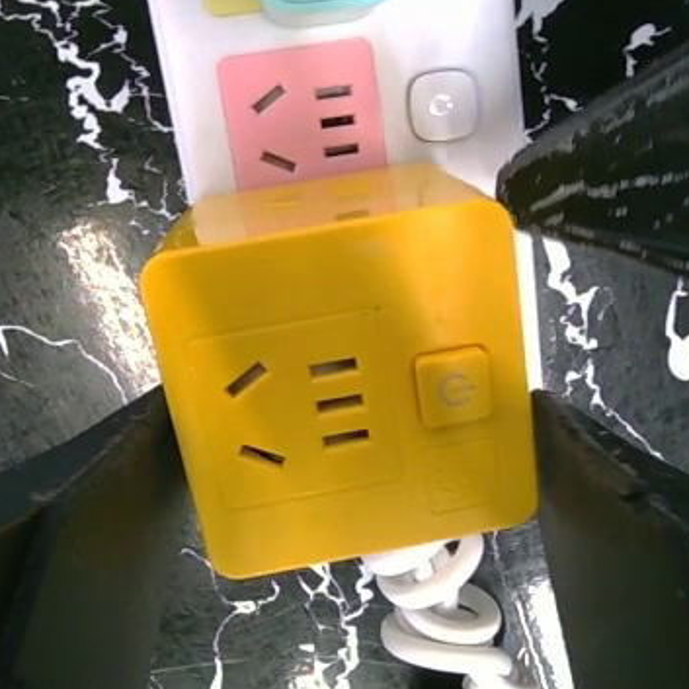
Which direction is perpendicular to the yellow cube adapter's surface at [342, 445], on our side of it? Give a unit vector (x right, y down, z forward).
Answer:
[0.07, 0.30, -0.95]
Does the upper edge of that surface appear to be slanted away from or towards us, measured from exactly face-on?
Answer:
towards
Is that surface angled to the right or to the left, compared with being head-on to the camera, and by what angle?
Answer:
right by 4 degrees
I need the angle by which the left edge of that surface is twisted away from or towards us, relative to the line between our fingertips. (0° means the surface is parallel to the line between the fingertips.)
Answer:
towards by 6 degrees
